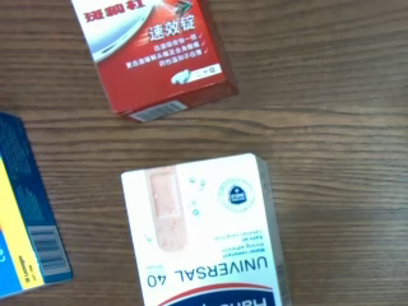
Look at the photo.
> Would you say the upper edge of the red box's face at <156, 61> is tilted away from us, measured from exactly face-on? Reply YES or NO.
YES
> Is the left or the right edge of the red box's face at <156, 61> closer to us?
right
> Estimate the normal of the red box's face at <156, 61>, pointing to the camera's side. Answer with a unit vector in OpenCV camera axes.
[-0.37, -0.12, -0.92]
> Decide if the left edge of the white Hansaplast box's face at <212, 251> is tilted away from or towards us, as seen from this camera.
away
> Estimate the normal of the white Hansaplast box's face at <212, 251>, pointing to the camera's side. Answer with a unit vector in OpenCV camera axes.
[-0.33, -0.15, -0.93]
